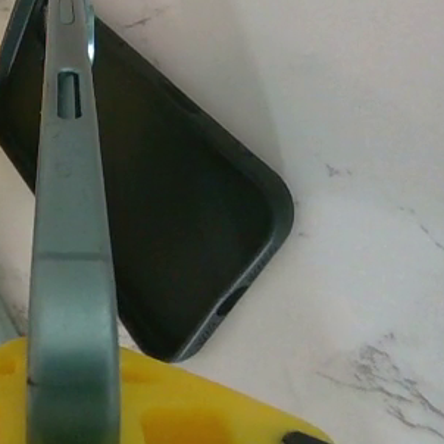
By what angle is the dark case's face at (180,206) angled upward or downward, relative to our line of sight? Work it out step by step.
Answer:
Normal (right, down, forward): [-0.59, 0.04, -0.81]
Result: Downward by 1 degree.
